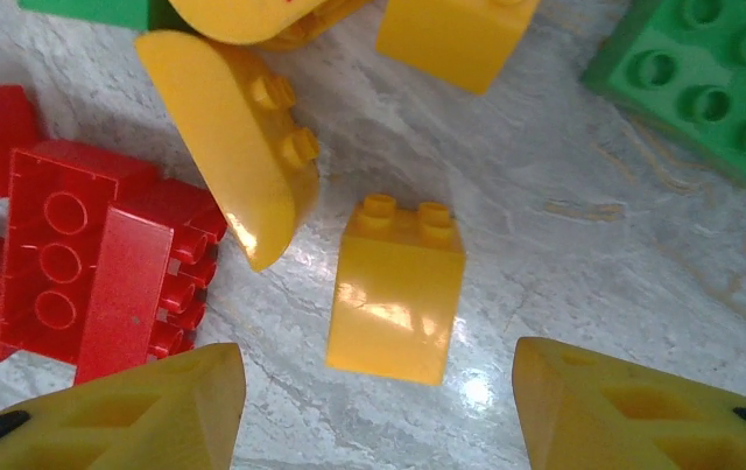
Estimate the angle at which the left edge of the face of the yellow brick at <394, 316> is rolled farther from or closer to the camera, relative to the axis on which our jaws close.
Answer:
3° farther from the camera
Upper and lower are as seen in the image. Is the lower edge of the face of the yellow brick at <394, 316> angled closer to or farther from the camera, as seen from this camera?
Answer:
farther from the camera
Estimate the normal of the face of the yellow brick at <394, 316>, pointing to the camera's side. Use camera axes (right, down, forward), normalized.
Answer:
(-0.06, 0.32, -0.94)
